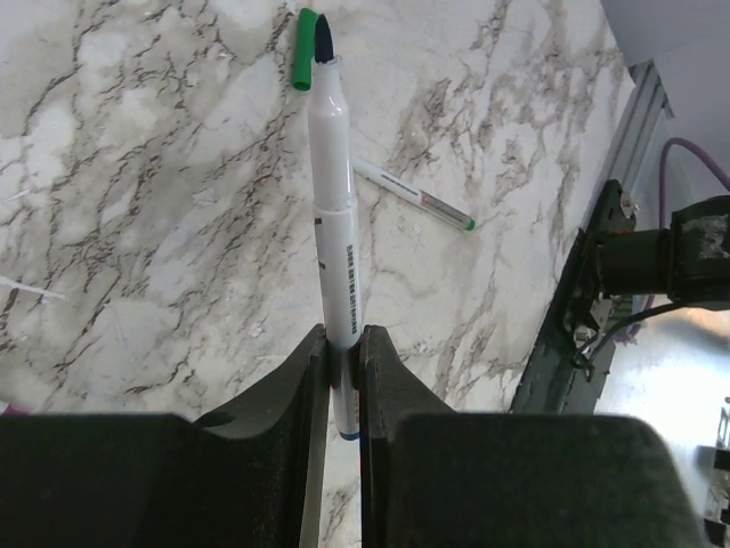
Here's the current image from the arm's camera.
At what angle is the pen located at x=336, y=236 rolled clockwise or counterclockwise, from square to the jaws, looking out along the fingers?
0°
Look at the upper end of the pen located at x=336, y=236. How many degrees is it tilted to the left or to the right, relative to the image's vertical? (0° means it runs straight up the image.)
to the left by 3°
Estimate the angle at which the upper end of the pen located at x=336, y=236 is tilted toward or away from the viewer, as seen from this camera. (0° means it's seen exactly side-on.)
toward the viewer by 41°
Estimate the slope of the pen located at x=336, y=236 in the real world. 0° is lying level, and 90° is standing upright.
31°
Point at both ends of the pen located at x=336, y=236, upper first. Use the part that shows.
x=324, y=16 and x=347, y=439
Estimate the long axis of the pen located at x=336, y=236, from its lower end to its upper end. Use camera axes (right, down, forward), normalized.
[-0.01, -0.79, -0.61]
